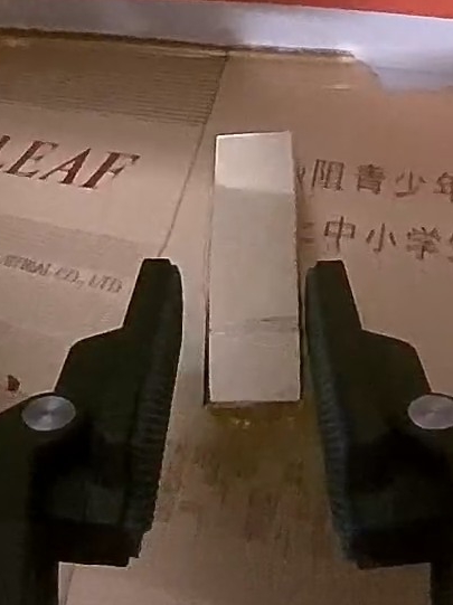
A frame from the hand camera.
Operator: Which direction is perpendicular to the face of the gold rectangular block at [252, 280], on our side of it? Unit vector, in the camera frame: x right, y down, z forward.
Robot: (-0.15, -0.35, -0.92)
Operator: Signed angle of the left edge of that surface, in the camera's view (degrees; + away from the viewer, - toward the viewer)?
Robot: 7
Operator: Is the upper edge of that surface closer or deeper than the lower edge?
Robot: Deeper
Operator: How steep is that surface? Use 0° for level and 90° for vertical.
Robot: 4°
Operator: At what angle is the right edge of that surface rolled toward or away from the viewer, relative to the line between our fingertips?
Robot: Toward by 7°
